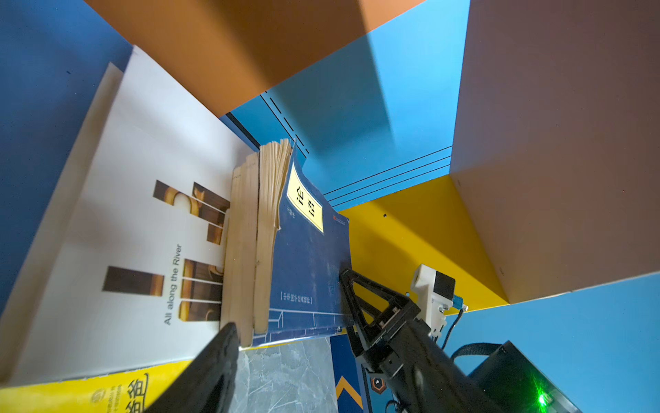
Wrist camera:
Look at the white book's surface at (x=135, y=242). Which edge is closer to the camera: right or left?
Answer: The left edge.
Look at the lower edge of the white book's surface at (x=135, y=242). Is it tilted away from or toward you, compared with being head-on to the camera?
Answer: Toward me.
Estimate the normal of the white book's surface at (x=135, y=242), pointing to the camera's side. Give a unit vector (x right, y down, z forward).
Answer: x=0.93, y=-0.28, z=-0.25
